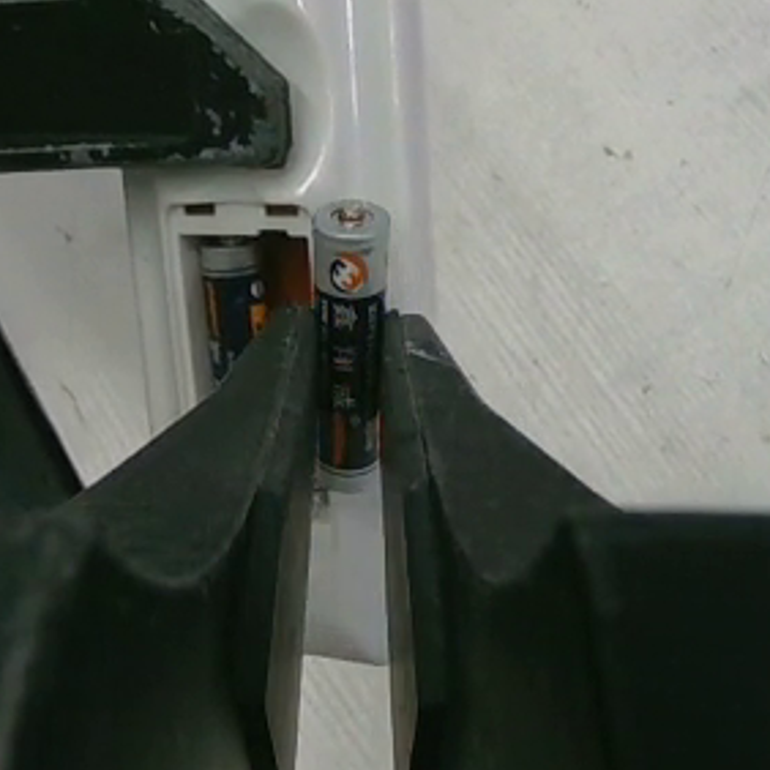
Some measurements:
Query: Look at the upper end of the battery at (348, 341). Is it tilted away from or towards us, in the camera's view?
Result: towards us
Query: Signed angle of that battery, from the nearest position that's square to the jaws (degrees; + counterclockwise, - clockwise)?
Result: -1
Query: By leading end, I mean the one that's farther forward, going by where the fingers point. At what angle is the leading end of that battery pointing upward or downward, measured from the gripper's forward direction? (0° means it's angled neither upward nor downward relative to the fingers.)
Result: 63 degrees upward
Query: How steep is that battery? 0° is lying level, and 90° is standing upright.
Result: 42 degrees
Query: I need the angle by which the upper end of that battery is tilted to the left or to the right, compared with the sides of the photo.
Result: 1 degree to the right
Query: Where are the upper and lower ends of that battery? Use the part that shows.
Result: (351, 200) and (346, 487)
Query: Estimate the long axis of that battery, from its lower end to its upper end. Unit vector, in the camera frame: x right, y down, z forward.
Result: (0.03, -0.85, -0.53)
